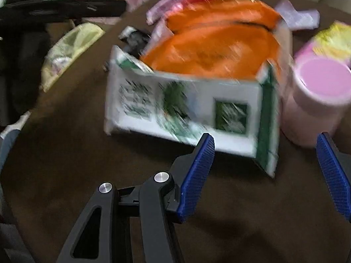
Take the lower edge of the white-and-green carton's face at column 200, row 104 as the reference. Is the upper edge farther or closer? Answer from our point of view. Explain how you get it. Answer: Normal (right, down, forward): [-0.45, 0.32, -0.83]
Result: Closer
